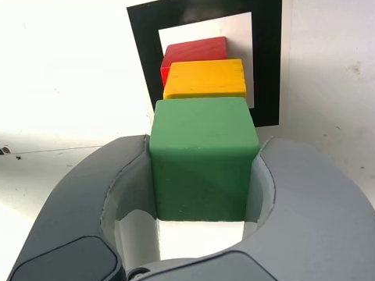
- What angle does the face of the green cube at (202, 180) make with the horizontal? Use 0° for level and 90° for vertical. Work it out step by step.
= Normal (right, down, forward): [-0.04, 0.44, -0.90]
Up: [-0.08, 0.59, -0.81]
Result: 10 deg
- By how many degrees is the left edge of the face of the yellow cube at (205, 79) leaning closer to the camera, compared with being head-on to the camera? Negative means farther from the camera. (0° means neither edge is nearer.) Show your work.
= Normal (right, down, forward): [-0.05, -0.84, -0.54]
Result: -5
